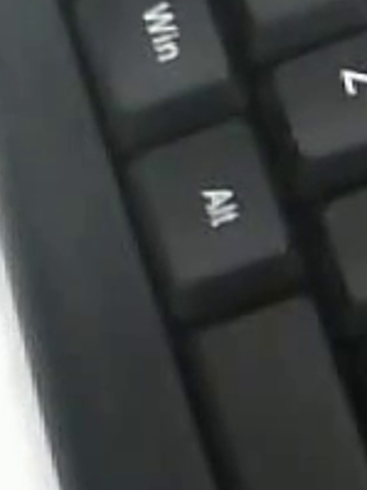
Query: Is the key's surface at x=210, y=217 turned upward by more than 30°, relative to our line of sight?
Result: No.
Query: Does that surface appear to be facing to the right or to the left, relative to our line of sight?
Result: To the left.
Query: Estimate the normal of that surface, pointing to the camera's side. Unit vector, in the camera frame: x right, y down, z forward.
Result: [-0.39, -0.33, -0.86]
